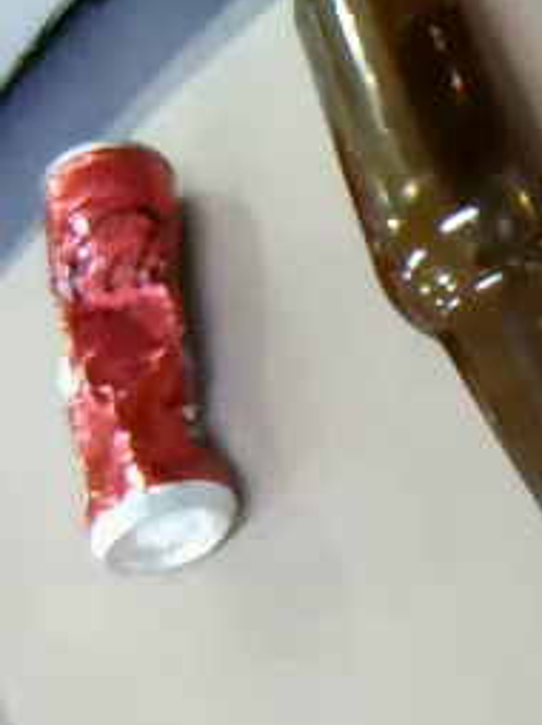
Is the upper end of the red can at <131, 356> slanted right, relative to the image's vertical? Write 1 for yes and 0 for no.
0
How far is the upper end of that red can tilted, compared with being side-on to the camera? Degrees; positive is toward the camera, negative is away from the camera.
-22
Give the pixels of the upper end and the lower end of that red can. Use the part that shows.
<103, 142> and <179, 566>
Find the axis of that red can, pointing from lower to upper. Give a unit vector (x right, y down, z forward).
x=-0.24, y=-0.91, z=0.33
